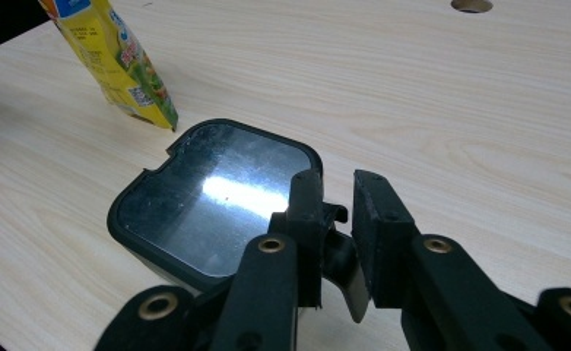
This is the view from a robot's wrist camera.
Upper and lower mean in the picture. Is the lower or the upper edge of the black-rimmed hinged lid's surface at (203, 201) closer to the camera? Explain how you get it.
Normal (right, down, forward): x=-0.12, y=-0.62, z=-0.77
Result: Lower
